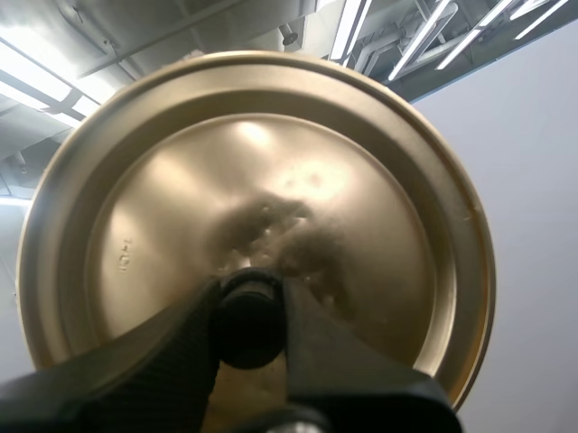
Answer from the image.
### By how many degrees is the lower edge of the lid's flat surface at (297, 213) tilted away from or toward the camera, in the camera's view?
3° away from the camera

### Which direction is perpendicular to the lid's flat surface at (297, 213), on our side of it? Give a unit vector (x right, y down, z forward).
x=-0.01, y=0.07, z=-1.00

